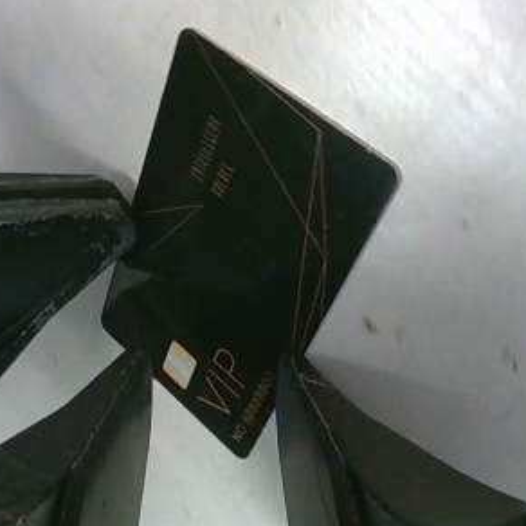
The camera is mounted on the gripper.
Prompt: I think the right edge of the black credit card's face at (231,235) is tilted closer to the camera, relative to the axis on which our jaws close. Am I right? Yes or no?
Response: yes

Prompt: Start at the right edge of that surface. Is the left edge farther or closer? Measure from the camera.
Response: farther

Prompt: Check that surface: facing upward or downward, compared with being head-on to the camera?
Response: down

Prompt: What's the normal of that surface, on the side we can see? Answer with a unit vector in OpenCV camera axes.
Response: [-0.59, 0.31, -0.74]

